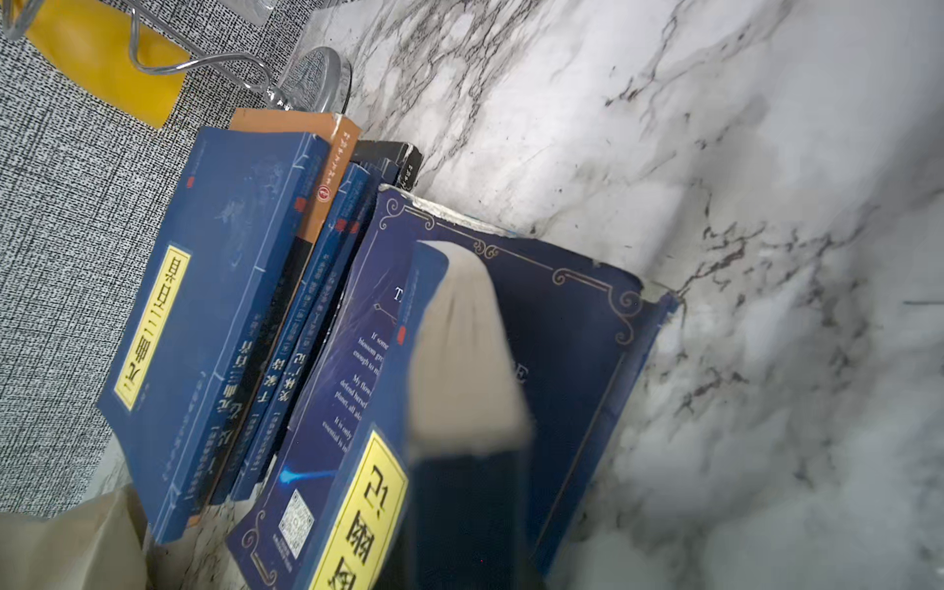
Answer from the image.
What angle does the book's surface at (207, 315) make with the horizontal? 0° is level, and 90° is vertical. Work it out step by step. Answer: Normal (right, down, forward): [-0.44, -0.22, -0.87]
Up: [-0.56, -0.28, -0.78]
Result: 9 degrees
